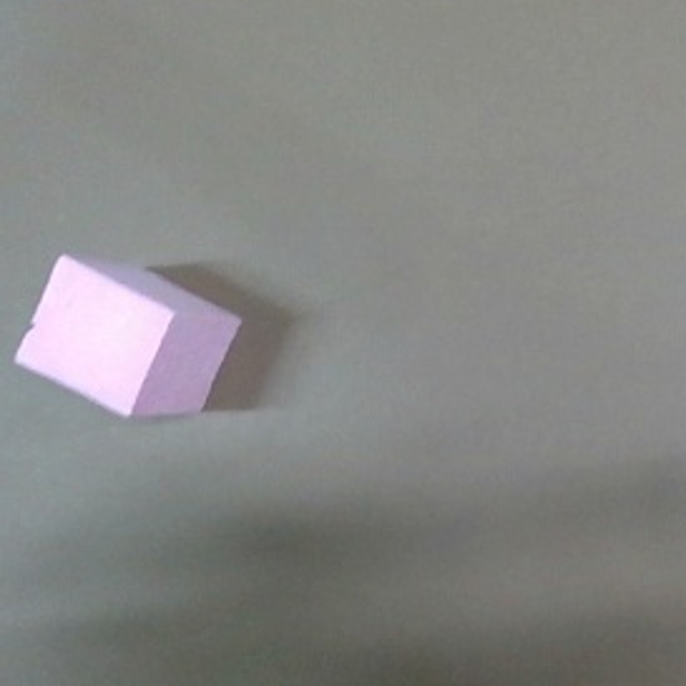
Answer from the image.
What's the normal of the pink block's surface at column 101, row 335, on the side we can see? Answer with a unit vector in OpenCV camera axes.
x=-0.43, y=-0.03, z=-0.90

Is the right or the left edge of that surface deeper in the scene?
left

